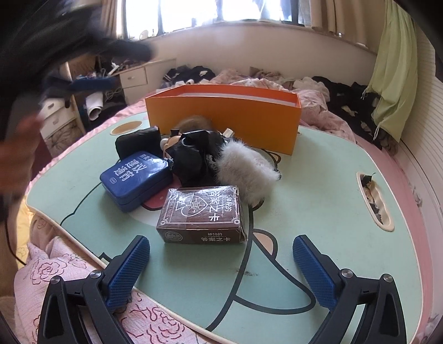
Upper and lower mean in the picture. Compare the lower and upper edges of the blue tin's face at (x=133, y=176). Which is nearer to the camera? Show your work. Normal (right, down, forward): x=-0.01, y=-0.80, z=-0.60
Result: Lower.
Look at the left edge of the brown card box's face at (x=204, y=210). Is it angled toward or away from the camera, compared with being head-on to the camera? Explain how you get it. Normal (right, down, forward): x=-0.07, y=-0.80, z=-0.60
Result: Away.
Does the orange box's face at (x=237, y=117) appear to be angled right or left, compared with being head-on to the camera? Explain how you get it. Normal (right, down, forward): x=-0.35, y=0.59, z=-0.72
Result: Left.
